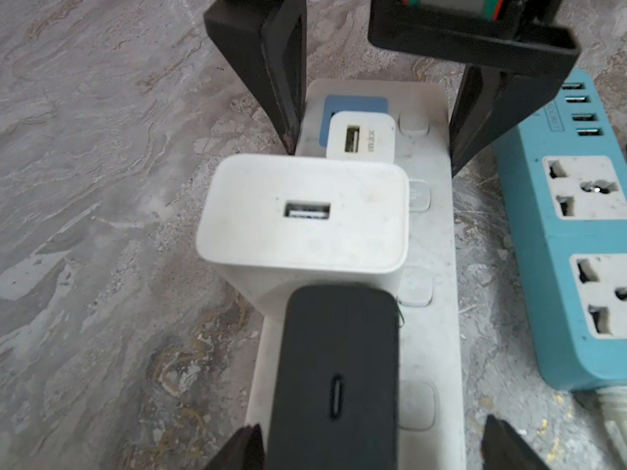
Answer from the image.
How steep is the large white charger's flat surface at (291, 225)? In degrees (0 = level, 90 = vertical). 3°.
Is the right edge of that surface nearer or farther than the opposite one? Nearer.
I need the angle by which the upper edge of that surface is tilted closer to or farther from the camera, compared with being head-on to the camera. 30° farther.
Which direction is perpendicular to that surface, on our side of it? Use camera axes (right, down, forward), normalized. x=-0.20, y=-0.46, z=-0.86
